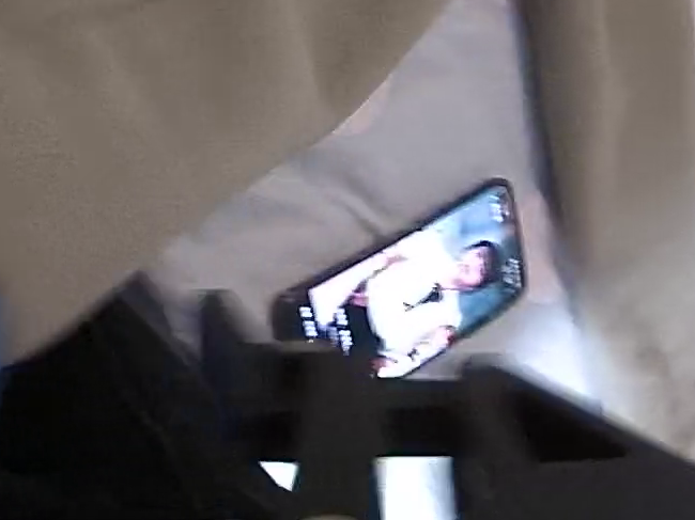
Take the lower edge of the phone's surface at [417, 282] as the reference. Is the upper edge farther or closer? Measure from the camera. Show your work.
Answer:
Normal (right, down, forward): [0.59, 0.20, -0.79]
Result: Closer
